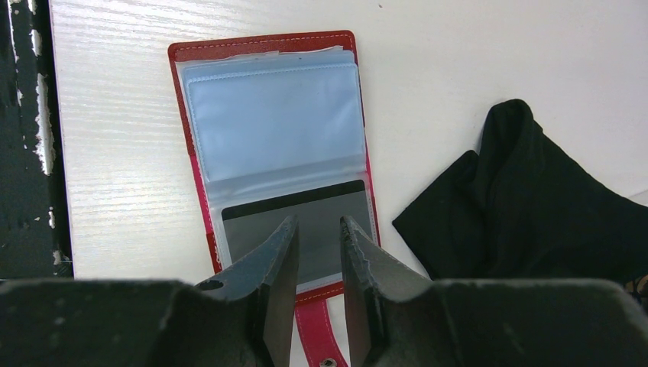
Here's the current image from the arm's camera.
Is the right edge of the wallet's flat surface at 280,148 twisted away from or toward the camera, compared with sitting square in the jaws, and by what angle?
17 degrees away
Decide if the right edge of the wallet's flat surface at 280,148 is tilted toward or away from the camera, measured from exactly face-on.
Away
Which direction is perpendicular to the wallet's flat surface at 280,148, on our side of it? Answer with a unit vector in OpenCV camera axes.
x=0.29, y=0.10, z=-0.95
